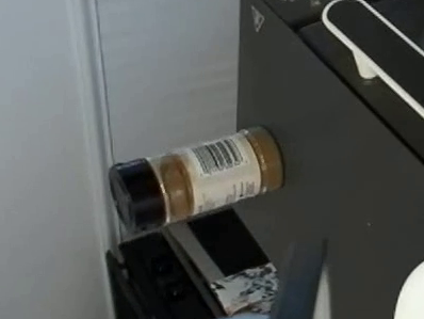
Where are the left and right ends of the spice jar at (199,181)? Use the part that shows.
(111,210) and (282,154)
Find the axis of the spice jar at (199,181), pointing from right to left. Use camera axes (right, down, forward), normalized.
(-0.92, 0.30, -0.27)
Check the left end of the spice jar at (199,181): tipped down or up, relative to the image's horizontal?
Down.
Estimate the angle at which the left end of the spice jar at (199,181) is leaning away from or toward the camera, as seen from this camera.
14° toward the camera.
